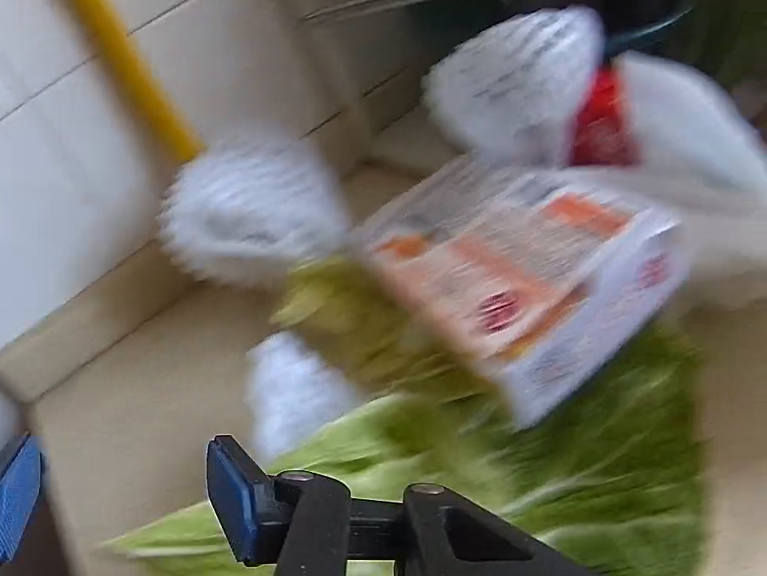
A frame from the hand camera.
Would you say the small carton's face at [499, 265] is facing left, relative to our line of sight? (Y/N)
Y

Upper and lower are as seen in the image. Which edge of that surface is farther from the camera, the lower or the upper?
upper

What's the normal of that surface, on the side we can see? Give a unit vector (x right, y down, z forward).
x=-0.49, y=-0.70, z=-0.52

